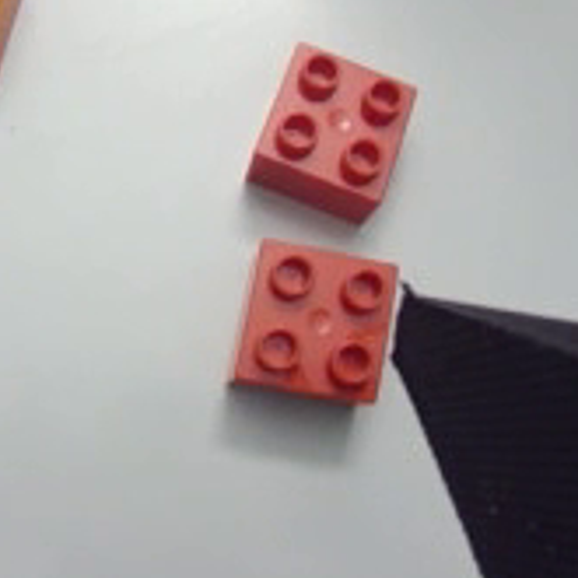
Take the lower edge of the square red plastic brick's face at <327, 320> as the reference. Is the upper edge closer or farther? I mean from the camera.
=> farther
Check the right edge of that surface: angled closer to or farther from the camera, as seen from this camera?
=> farther
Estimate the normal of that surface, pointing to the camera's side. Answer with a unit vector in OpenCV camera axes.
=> [0.21, -0.19, -0.96]
